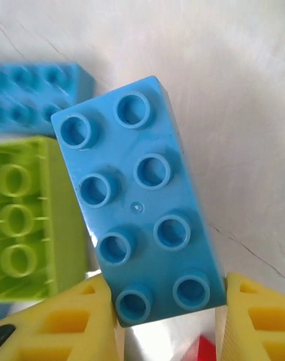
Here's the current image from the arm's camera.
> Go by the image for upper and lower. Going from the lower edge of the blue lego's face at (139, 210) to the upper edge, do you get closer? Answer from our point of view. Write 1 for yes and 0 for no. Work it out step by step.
Normal (right, down, forward): [-0.21, 0.08, -0.97]
Result: 1
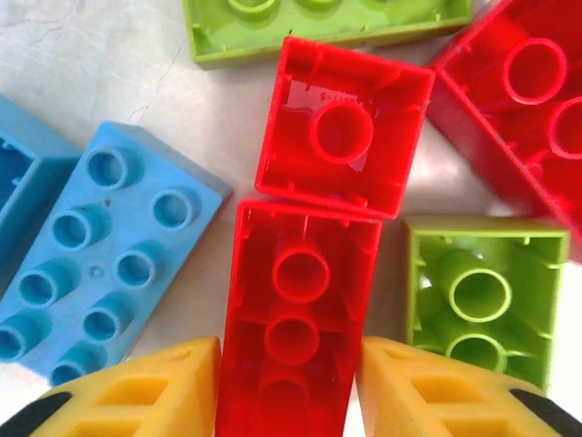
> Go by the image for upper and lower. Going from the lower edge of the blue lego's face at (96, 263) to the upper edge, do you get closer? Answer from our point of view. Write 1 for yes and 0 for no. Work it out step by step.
Normal (right, down, forward): [0.03, 0.16, -0.99]
Result: 1
